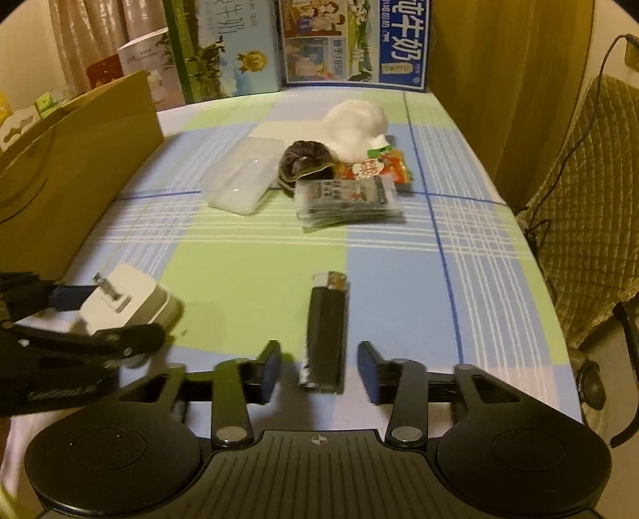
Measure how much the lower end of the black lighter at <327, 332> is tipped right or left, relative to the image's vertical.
3 degrees left
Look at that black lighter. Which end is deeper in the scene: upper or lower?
Upper
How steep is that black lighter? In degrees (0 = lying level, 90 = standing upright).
1 degree
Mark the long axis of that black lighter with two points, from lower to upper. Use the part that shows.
<324, 393> and <330, 271>
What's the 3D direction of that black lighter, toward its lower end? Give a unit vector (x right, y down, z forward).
x=-0.06, y=0.76, z=-0.65
